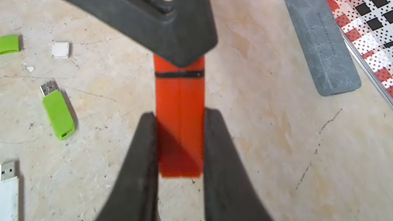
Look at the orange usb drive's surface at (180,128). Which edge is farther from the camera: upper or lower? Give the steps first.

Normal (right, down, forward): (0.08, 0.56, -0.83)
Result: Lower.

